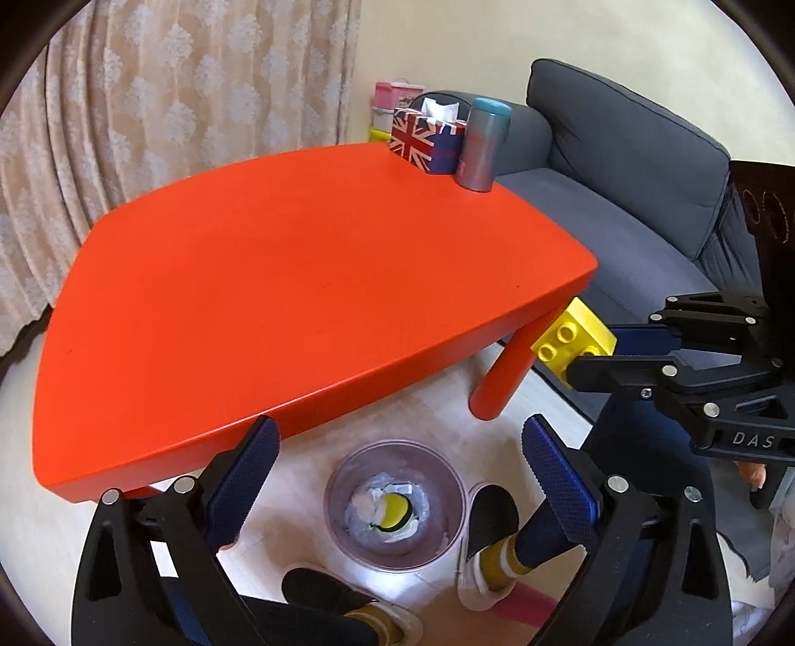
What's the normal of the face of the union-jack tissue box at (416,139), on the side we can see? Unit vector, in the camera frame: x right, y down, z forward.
x=-0.89, y=0.28, z=-0.37

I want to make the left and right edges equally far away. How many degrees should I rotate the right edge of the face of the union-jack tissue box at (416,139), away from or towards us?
turn it 59 degrees away from us

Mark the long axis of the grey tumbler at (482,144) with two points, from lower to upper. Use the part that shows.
(470,189) and (494,100)

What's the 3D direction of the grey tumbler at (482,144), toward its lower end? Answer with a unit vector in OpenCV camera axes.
x=-0.12, y=0.66, z=0.74

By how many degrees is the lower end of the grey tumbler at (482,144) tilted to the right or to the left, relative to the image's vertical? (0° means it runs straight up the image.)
15 degrees left

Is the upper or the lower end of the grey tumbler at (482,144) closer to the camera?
upper

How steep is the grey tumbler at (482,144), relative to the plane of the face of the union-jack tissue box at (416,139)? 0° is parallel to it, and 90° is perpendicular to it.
1 degree

